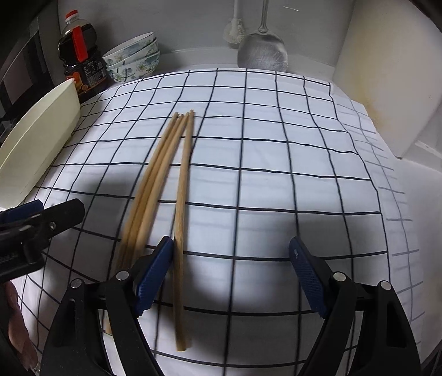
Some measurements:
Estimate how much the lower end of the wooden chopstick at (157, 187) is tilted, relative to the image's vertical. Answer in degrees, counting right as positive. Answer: -19
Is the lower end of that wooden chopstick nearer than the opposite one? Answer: yes
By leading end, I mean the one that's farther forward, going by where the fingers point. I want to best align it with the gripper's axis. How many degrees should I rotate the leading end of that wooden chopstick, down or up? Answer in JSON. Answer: {"turn": "down", "degrees": 45}
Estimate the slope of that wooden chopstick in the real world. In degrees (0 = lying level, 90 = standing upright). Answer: 0°
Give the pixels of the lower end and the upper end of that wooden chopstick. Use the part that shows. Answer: (136, 265) and (188, 112)
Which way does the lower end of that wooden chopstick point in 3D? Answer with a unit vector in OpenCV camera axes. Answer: [-0.11, 0.83, -0.54]
